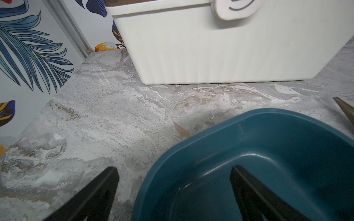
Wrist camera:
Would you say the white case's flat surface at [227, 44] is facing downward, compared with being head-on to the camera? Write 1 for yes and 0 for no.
1
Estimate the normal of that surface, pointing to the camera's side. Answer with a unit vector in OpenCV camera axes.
(-0.08, 0.83, -0.55)
